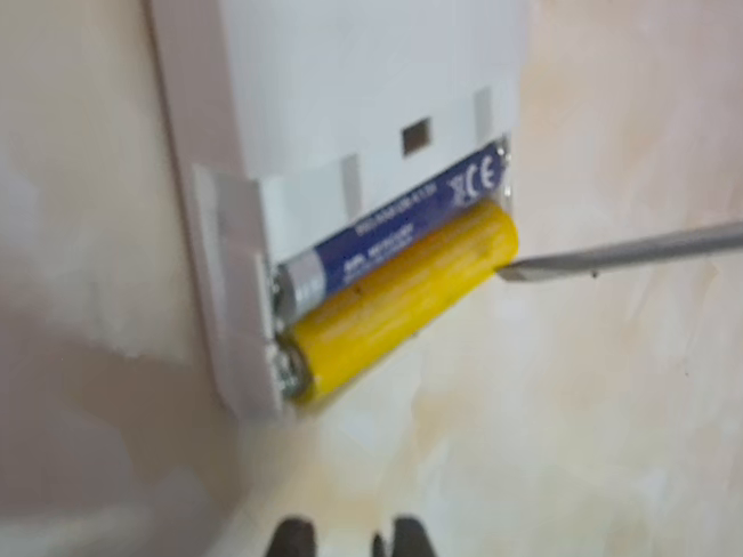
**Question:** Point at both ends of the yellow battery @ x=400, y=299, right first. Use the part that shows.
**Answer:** x=511, y=218 and x=286, y=380

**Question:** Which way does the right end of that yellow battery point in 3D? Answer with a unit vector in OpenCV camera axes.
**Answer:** x=0.73, y=-0.46, z=0.50

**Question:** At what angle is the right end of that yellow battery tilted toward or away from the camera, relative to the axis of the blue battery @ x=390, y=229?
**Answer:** 2° toward the camera.

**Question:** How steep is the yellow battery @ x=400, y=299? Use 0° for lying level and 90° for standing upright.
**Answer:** 6°.

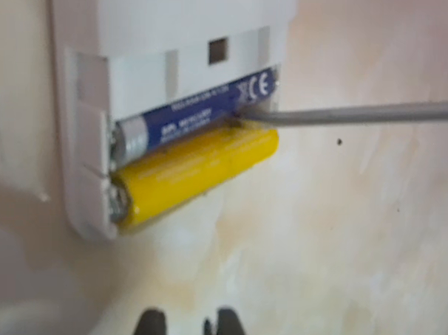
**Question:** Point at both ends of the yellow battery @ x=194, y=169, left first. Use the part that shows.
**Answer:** x=110, y=207 and x=277, y=131

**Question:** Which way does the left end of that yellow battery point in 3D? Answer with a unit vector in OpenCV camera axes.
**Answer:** x=-0.69, y=0.31, z=-0.65

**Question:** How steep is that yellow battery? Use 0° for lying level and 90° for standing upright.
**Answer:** 3°.

